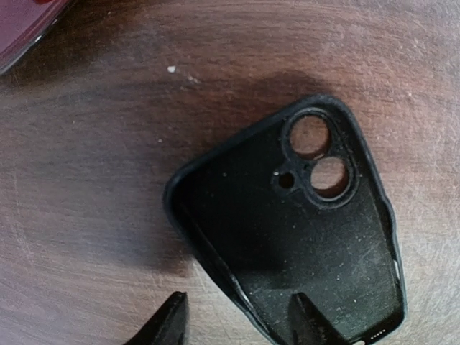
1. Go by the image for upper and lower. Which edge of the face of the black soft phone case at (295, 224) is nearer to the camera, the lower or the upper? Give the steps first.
Normal (right, down, forward): [-0.01, 0.23, -0.97]
Result: The upper edge
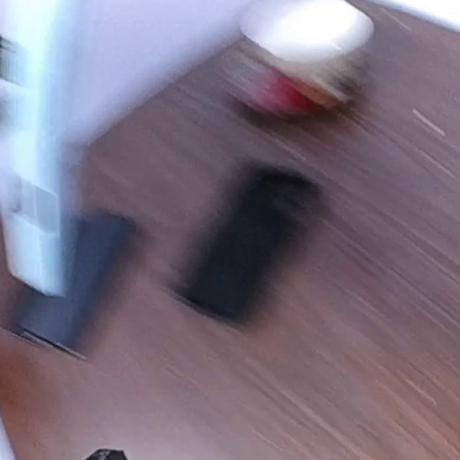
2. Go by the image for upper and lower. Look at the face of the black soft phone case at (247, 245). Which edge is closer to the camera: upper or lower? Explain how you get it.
Normal (right, down, forward): [-0.34, -0.57, -0.75]
Result: The lower edge
